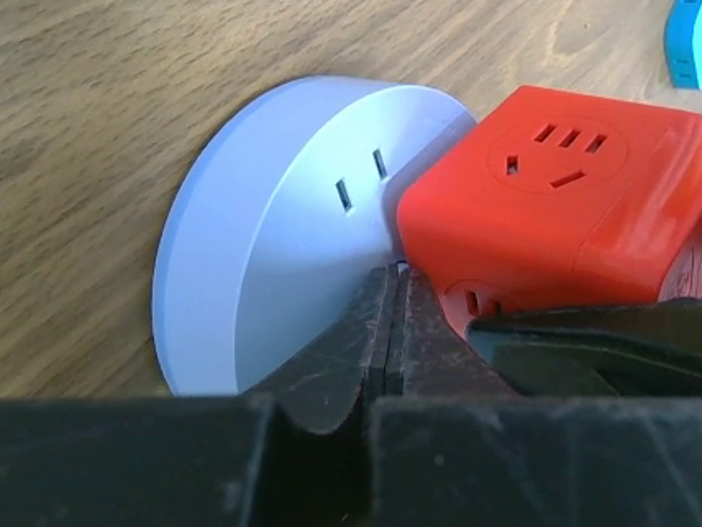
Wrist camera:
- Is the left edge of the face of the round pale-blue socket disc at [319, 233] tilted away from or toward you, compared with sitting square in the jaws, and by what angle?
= Toward me by 48 deg.
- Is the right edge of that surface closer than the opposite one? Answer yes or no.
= No.
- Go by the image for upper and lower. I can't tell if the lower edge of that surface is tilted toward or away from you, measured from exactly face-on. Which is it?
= Away from me.
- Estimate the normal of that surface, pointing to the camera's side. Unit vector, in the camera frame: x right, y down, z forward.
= [0.67, 0.25, -0.70]
